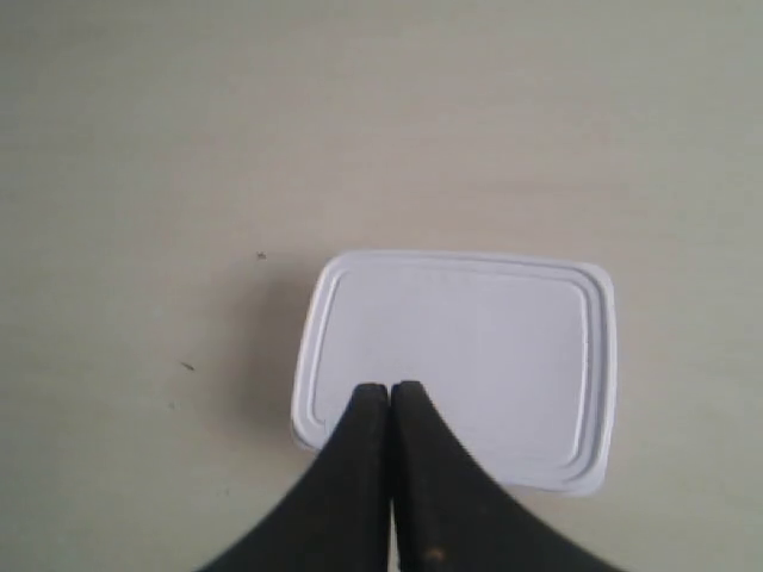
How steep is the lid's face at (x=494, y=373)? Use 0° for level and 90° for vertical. 2°
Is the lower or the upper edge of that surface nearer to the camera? the lower edge
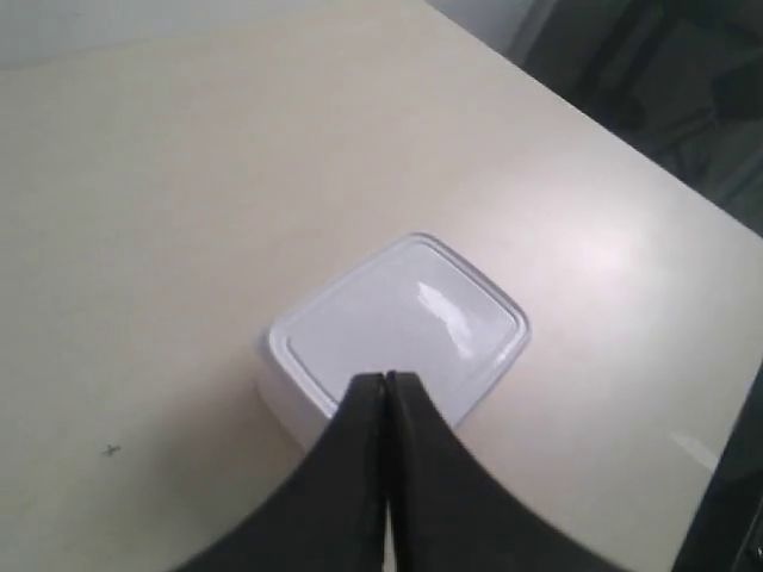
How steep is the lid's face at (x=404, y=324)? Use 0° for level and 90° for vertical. 1°
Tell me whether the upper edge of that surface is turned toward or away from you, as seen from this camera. away from me
